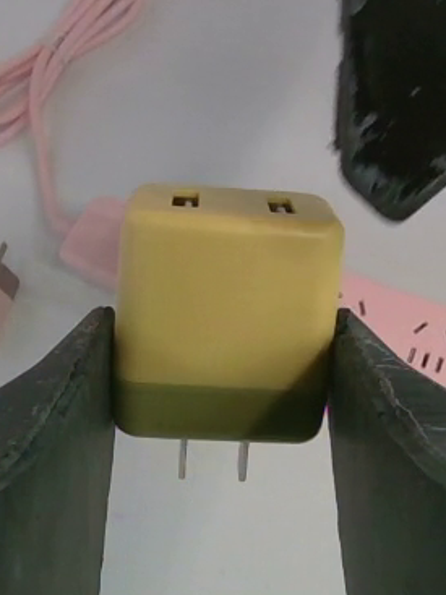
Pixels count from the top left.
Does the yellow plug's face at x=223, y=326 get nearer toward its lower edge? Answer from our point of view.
no
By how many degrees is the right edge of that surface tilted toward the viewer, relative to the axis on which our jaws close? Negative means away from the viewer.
0
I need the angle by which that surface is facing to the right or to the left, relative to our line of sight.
1 degree left
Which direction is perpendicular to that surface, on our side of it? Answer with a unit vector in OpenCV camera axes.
[-0.02, 0.32, -0.95]
